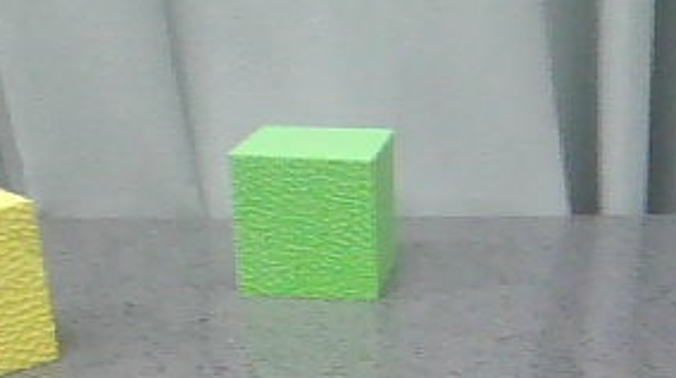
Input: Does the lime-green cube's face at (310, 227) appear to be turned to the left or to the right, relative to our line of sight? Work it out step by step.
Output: Normal (right, down, forward): [-0.18, 0.29, -0.94]
Result: to the left
